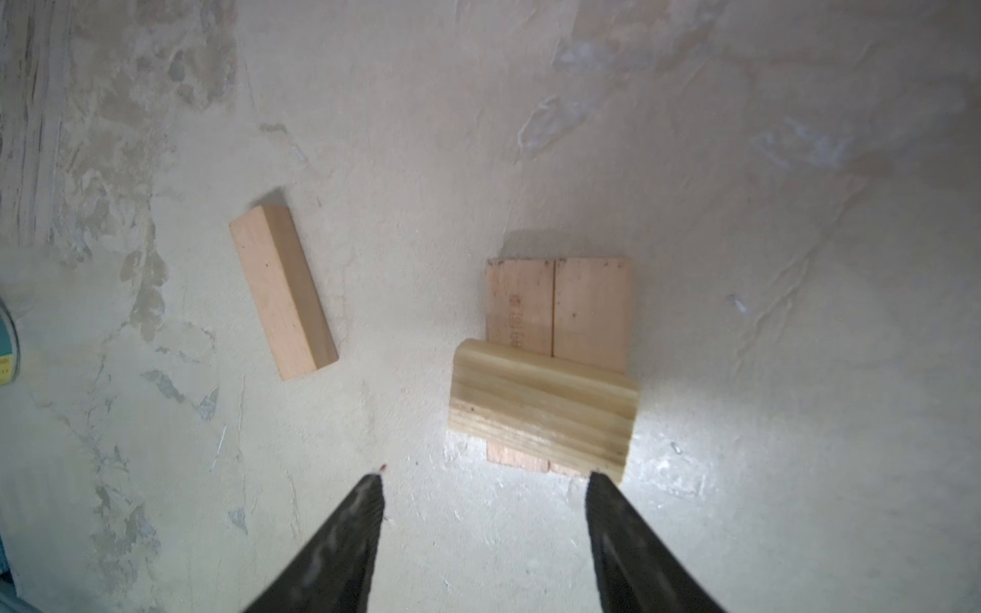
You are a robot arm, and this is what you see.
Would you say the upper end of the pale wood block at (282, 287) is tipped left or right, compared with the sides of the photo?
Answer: Left
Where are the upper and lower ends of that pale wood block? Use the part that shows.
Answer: (252, 195) and (311, 371)
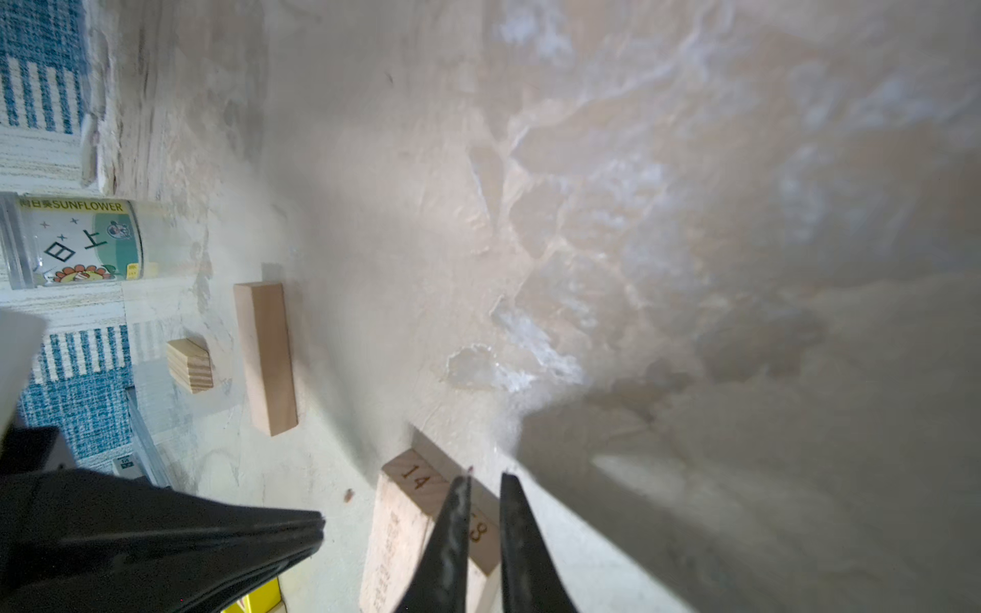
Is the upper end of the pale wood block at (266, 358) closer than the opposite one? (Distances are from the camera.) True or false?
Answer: True
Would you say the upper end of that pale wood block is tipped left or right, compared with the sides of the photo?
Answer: Left
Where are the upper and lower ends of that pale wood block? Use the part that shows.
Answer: (255, 282) and (277, 434)
